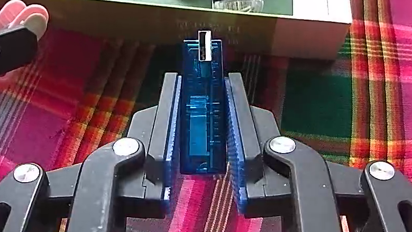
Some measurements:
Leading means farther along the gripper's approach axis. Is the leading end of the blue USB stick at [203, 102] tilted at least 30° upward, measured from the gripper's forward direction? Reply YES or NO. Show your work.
Ends: upper [204, 30]; lower [202, 174]
Axis, lower to upper (right, down, forward): x=0.01, y=-0.98, z=0.22
Fingers: x=-0.02, y=-0.57, z=0.82
Result: YES

